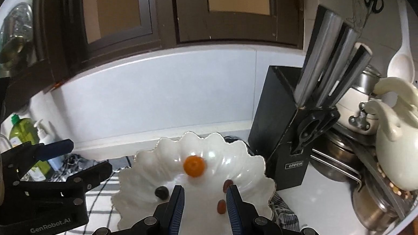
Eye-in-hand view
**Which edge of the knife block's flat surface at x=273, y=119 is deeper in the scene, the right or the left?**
The left edge

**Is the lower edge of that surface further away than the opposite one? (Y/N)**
Y

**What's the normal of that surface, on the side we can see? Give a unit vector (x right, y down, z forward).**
[-0.99, 0.10, -0.07]

